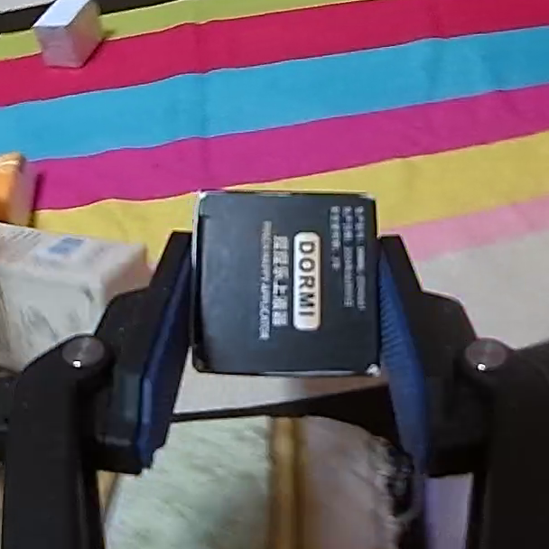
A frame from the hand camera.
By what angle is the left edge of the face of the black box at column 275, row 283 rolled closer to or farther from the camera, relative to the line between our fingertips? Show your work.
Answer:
Normal (right, down, forward): (-0.04, -0.27, -0.96)
Line between the fingertips: (1.00, 0.01, -0.02)
Result: farther by 1 degree
